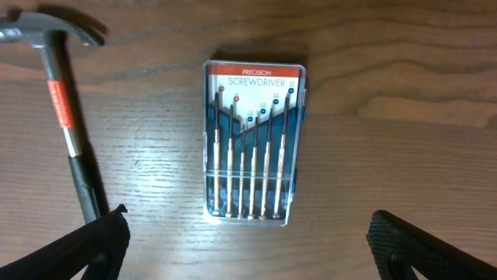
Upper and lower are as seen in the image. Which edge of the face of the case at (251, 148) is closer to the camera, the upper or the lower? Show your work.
Normal (right, down, forward): (-0.01, 0.29, -0.96)
Result: The upper edge

